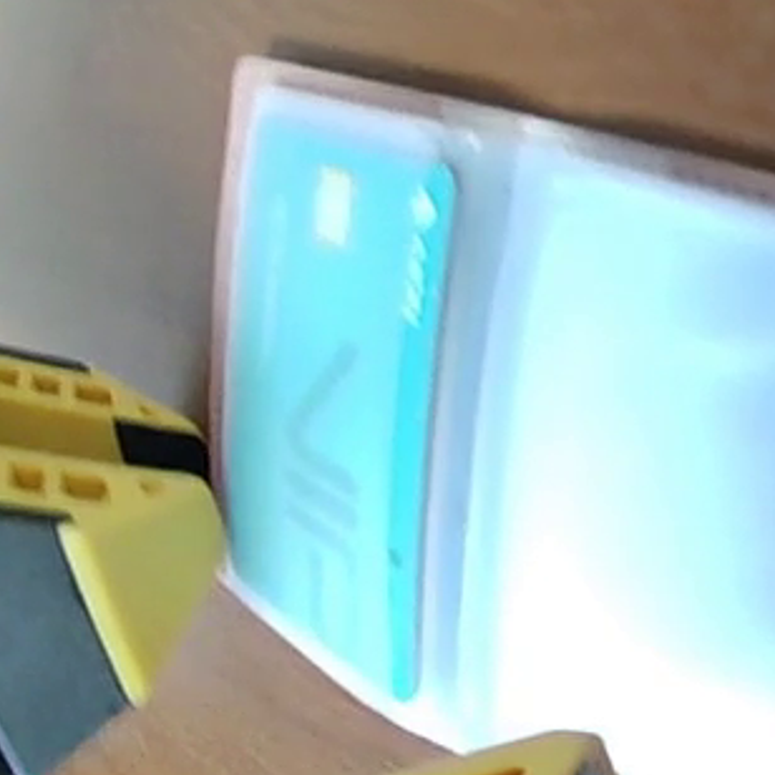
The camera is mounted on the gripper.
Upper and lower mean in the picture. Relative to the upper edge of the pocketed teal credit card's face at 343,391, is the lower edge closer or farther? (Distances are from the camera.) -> farther
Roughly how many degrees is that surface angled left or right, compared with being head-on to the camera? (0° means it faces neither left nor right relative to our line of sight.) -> 51° left
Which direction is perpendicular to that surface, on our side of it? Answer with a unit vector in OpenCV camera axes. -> x=-0.75, y=0.12, z=-0.65
